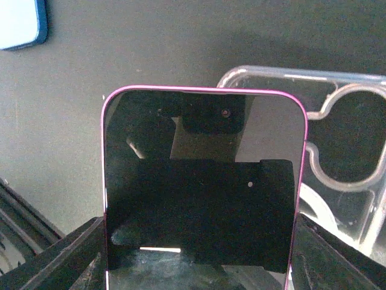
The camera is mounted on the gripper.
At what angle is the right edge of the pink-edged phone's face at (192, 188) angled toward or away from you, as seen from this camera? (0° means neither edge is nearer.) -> 0°
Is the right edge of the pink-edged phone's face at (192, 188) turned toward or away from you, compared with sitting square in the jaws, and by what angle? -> away by 1°
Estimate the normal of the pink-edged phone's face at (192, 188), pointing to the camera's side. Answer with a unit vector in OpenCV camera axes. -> [0.00, 0.03, -1.00]
